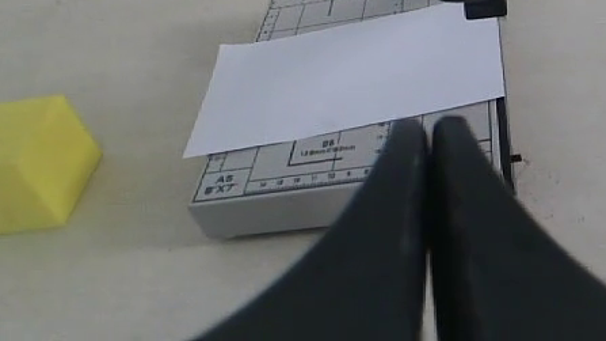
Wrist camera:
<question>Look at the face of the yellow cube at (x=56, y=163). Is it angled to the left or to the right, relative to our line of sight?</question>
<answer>Right</answer>
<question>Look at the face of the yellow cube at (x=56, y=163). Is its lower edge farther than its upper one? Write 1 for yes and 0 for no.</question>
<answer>0</answer>
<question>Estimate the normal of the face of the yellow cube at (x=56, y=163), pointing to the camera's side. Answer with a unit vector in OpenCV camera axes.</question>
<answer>(0.91, -0.13, -0.39)</answer>
